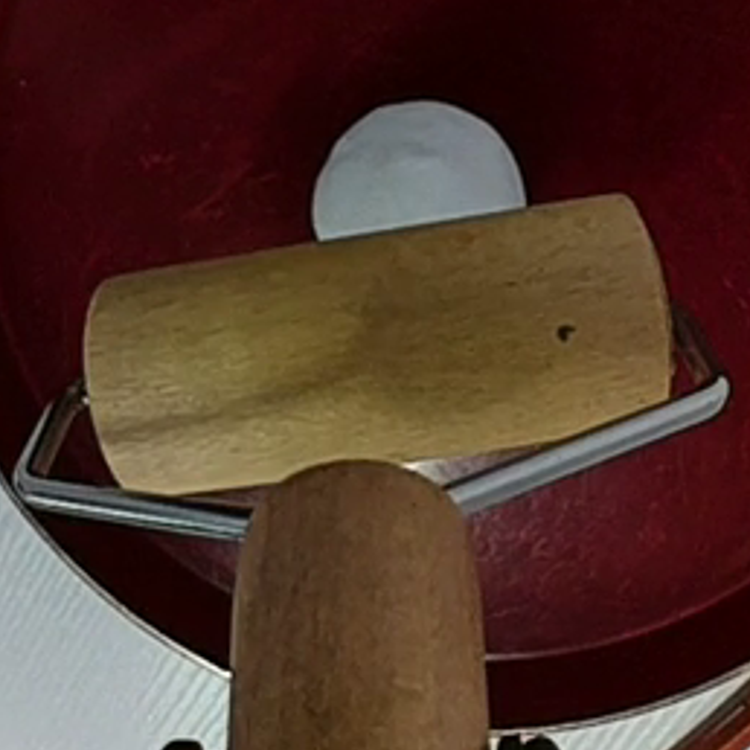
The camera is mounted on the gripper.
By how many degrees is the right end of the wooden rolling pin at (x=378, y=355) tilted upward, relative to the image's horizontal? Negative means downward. 11
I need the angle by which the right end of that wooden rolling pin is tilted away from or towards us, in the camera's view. Towards us by 3°.
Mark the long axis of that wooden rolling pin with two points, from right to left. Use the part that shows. (x=665, y=299) and (x=90, y=406)
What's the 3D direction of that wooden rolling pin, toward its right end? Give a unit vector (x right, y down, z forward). x=0.98, y=-0.18, z=-0.06
